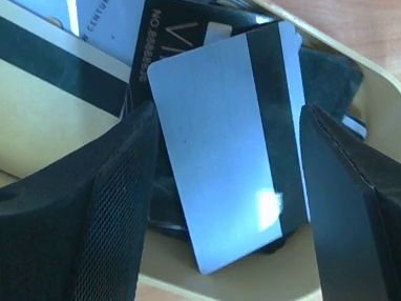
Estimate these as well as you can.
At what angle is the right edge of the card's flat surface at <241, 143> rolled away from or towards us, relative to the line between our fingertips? 17 degrees away from us
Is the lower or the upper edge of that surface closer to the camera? the upper edge
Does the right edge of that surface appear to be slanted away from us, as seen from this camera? yes
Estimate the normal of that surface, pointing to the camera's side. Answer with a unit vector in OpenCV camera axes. [0.21, 0.40, -0.89]
